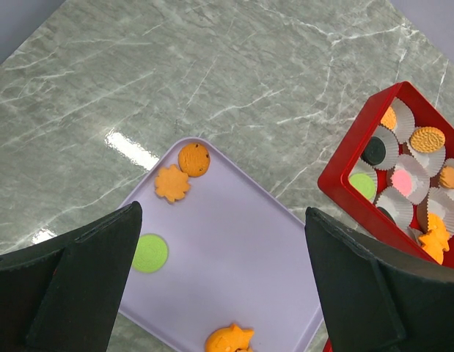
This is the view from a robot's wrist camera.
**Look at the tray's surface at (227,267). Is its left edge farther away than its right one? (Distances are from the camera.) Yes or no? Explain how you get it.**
Normal (right, down, forward): (0.28, -0.11, -0.95)
Result: No.

